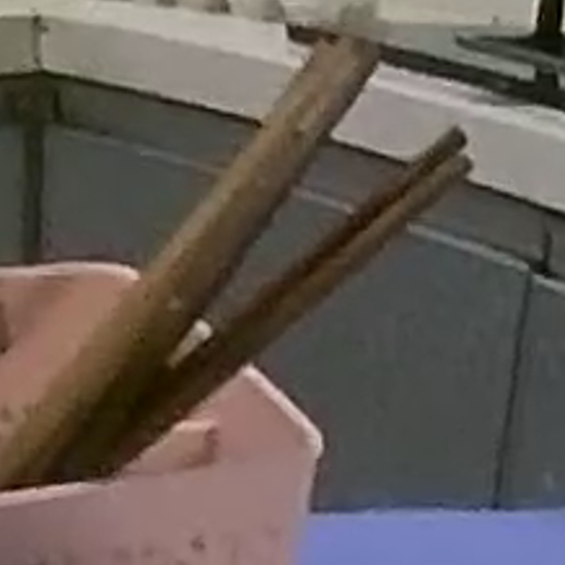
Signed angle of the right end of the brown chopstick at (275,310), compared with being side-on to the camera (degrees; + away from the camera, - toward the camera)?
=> -2
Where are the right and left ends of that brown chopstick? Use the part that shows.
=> (467,141) and (78,479)
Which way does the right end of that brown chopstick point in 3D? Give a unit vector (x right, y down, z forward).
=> x=0.76, y=-0.65, z=-0.01
